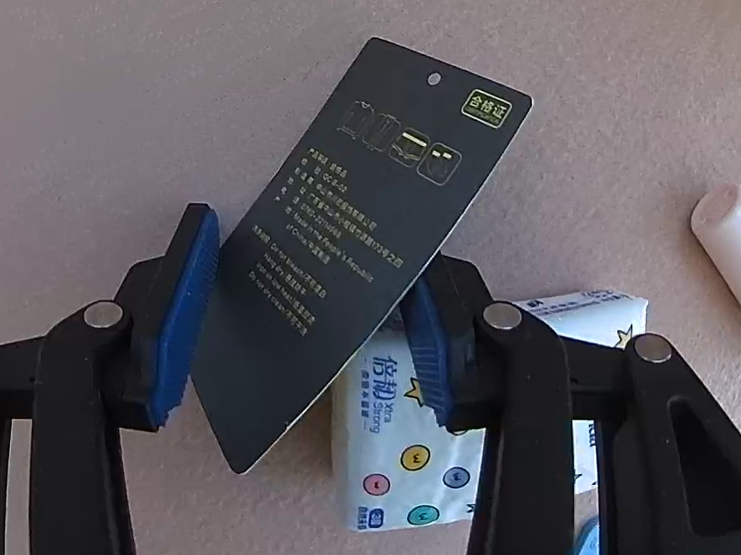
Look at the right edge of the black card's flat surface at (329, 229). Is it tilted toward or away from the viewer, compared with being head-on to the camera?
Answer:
toward
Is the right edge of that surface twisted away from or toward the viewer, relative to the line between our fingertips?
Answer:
toward
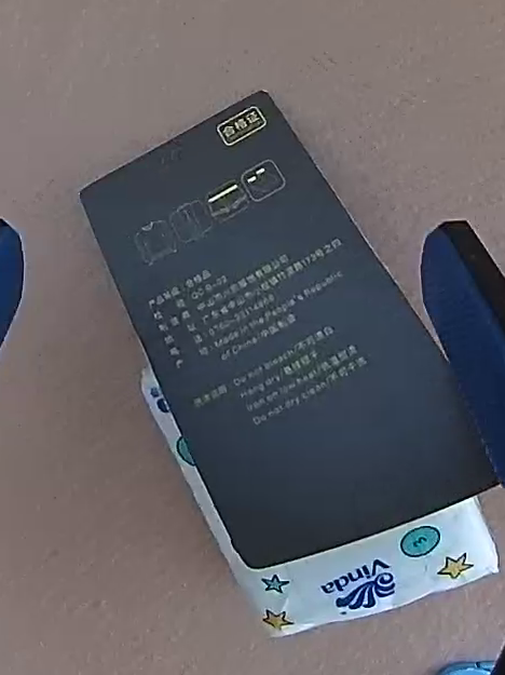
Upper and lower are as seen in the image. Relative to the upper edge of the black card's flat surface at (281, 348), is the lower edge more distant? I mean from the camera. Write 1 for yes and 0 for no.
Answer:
0
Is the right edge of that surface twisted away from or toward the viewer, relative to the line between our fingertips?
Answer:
toward
